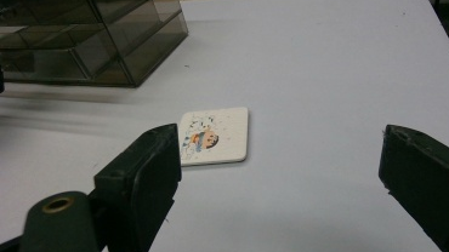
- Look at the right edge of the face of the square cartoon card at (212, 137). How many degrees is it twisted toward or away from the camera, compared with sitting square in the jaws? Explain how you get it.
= Normal (right, down, forward): (-0.21, -0.71, -0.67)
Line between the fingertips: (0.99, 0.01, -0.11)
Result: toward by 8 degrees
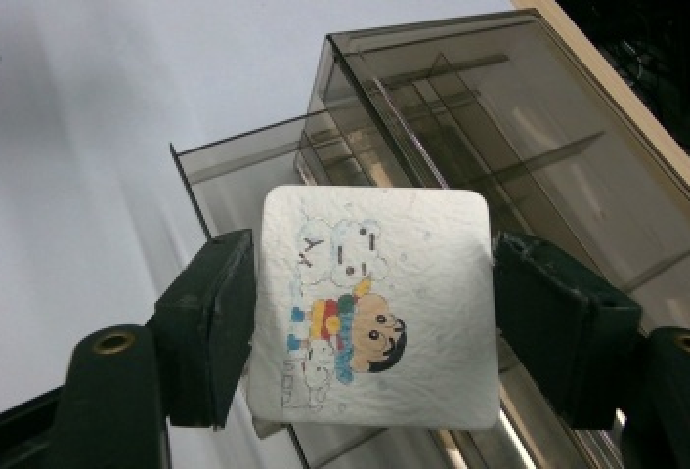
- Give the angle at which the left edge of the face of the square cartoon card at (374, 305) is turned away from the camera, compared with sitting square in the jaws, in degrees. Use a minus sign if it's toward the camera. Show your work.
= Normal (right, down, forward): (-0.02, -0.28, -0.96)
Line between the fingertips: (1.00, 0.01, 0.02)
Result: 3
